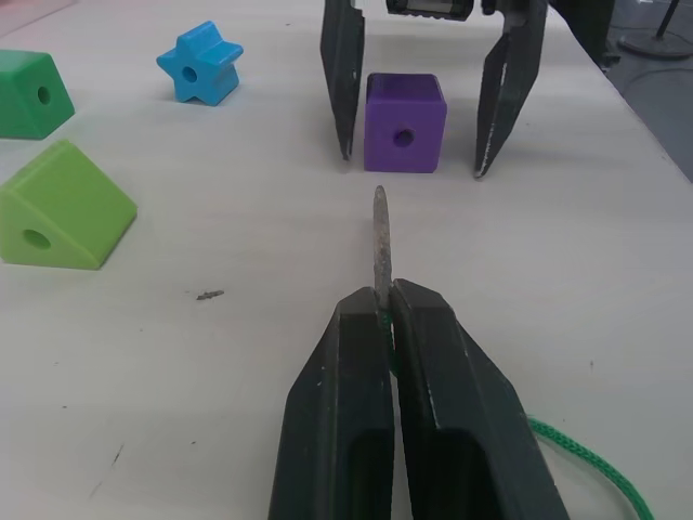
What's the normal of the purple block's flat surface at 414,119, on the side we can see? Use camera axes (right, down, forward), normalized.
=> x=-0.05, y=0.67, z=-0.74
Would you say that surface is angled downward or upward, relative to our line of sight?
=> Down
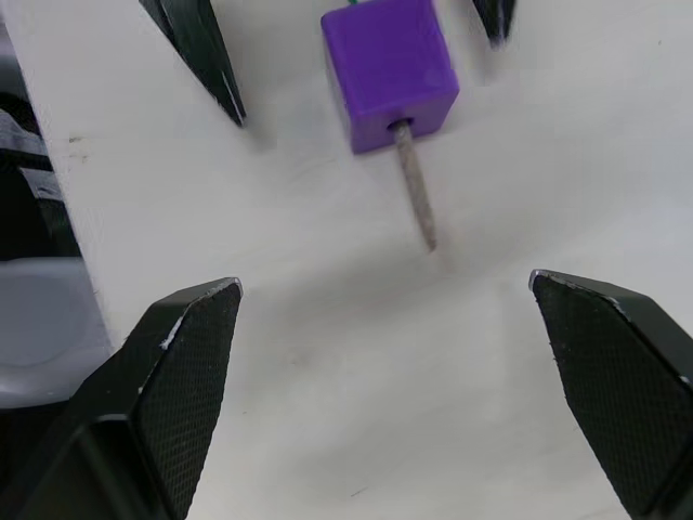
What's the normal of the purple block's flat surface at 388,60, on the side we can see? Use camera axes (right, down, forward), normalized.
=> x=-0.05, y=-0.07, z=-1.00
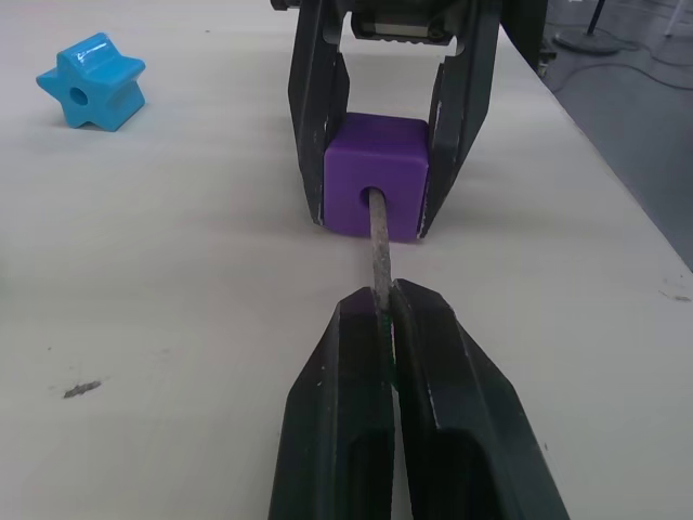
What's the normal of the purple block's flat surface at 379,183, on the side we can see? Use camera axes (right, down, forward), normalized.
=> x=-0.16, y=0.57, z=-0.80
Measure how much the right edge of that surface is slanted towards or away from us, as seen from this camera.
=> 6° towards
